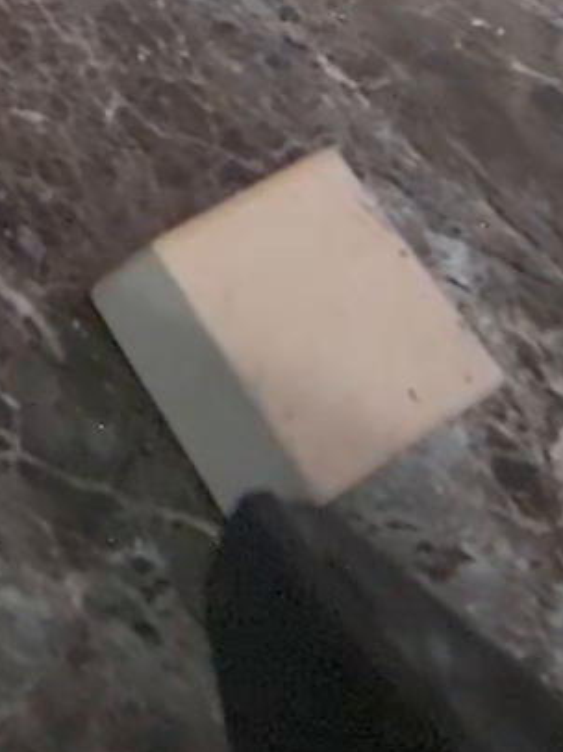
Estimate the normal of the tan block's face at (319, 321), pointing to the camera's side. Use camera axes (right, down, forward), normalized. (0.50, -0.26, -0.83)
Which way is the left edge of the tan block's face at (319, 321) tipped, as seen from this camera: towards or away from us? towards
